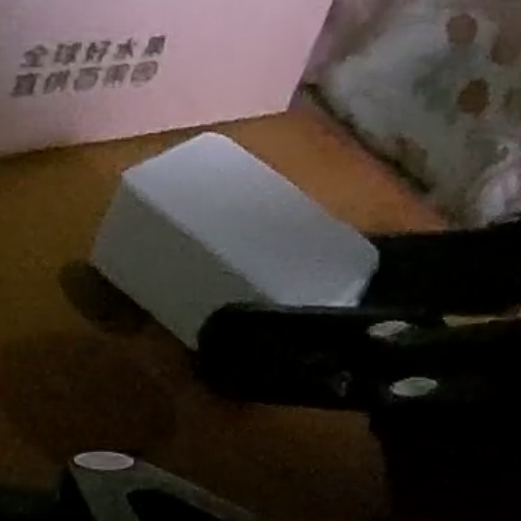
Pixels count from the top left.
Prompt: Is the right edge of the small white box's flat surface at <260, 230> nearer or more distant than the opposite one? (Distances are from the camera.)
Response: more distant

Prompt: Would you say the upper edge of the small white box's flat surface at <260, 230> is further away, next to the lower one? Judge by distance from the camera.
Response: yes

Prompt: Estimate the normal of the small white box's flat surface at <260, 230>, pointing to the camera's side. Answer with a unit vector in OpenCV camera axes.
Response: [0.36, -0.75, -0.56]

